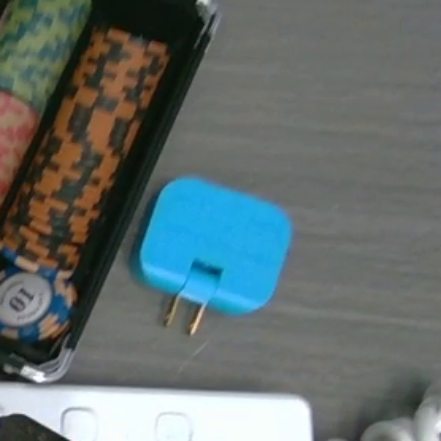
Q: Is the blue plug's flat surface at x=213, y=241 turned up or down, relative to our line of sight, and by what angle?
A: 17° up
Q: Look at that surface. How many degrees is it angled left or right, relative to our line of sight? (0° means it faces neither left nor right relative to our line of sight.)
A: 26° right
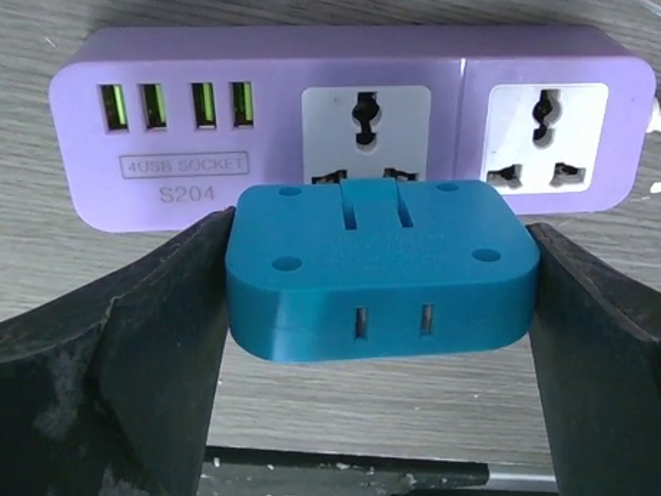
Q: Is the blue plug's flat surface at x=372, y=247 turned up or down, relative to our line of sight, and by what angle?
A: 57° up
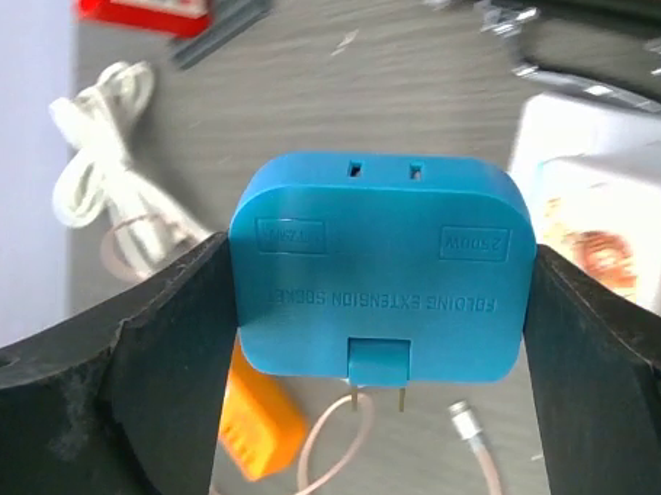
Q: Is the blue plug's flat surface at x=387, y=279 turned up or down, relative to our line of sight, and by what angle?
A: 35° down
